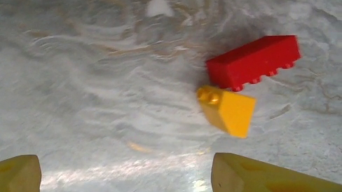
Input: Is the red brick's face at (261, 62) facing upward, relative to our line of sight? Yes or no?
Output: No
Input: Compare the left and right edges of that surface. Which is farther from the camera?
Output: Right
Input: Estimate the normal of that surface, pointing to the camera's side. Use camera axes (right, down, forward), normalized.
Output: x=0.39, y=0.23, z=-0.89
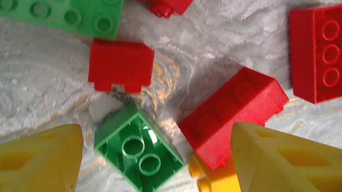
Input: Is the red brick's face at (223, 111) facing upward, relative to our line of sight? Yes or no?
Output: Yes
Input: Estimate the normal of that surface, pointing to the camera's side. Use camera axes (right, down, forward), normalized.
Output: x=-0.58, y=-0.68, z=-0.46
